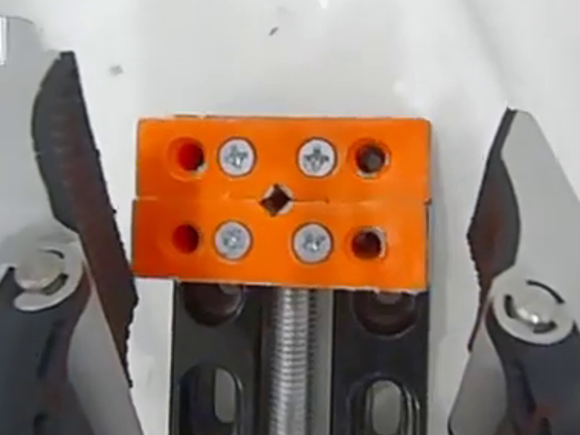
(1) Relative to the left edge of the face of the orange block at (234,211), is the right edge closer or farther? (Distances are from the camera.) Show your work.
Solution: Normal (right, down, forward): x=-0.09, y=0.05, z=-0.99
Result: Closer.
